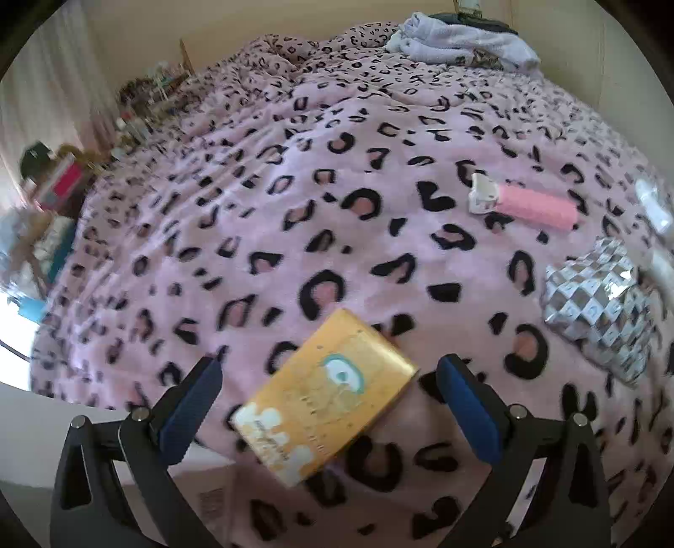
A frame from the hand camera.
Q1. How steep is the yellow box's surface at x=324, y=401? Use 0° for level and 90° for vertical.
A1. 8°

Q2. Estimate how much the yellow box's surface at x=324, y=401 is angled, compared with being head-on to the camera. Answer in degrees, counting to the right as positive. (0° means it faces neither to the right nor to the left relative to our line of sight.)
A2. -16

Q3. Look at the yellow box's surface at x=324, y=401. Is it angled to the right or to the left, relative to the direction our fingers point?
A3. Left

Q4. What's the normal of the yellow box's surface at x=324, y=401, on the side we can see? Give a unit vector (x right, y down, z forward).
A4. (-0.24, -0.42, -0.87)

